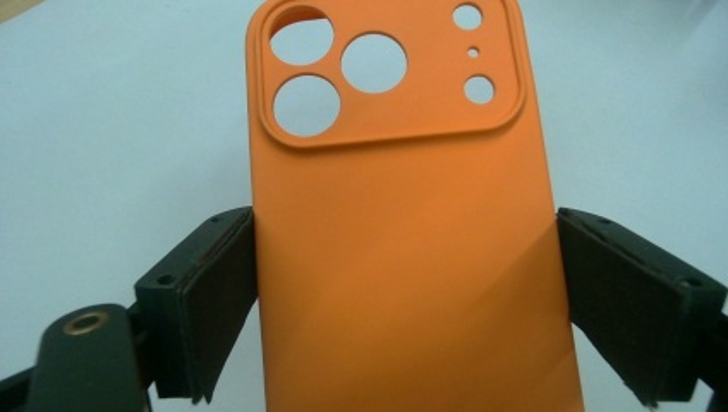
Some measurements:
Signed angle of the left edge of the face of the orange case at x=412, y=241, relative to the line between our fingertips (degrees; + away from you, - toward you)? 1
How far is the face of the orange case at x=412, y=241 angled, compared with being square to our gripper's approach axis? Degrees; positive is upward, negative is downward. 23
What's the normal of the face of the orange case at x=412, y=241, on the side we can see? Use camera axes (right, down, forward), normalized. [-0.02, -0.09, -1.00]
